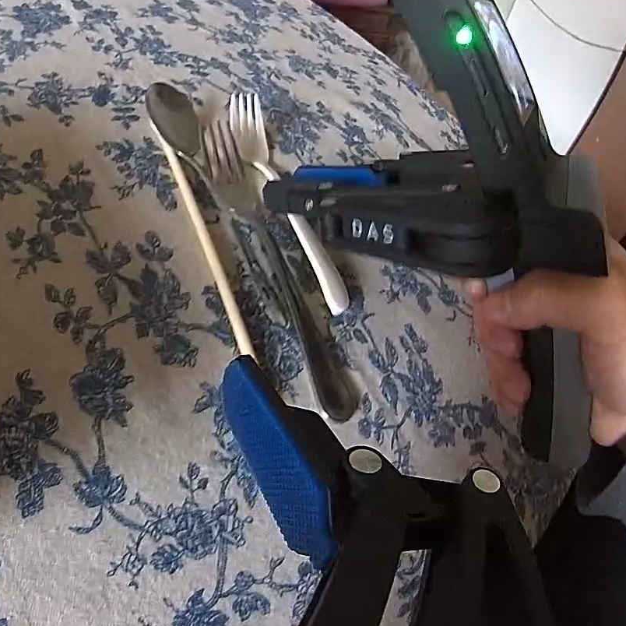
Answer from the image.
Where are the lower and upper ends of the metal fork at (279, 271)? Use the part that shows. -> (342, 421) and (202, 127)
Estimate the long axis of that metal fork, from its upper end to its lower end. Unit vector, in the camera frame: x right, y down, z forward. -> x=0.42, y=0.85, z=-0.33
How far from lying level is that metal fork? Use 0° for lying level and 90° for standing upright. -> 0°
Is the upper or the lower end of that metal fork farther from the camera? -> upper
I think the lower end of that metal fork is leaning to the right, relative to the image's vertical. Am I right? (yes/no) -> yes
